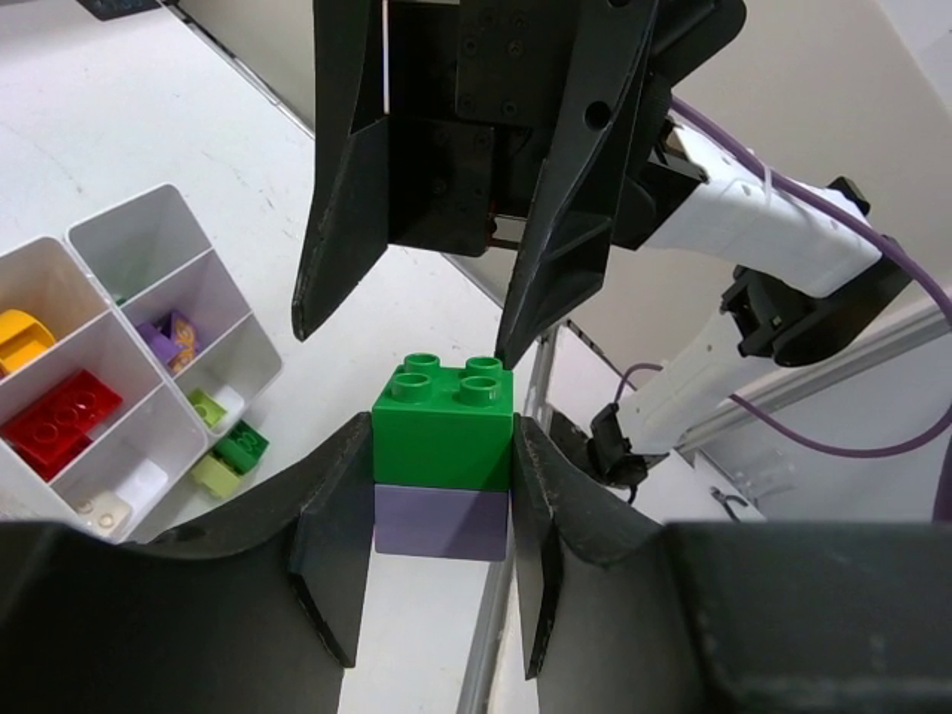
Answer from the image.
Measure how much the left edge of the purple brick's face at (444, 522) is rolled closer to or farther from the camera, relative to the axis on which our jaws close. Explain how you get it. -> Normal (right, down, forward): x=-0.01, y=0.30, z=-0.95
Line between the fingertips: x=1.00, y=0.00, z=0.01
Result: 1° farther from the camera
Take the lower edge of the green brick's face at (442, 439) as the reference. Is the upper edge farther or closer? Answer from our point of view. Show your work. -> Normal (right, down, forward): x=-0.05, y=0.27, z=-0.96
Result: closer
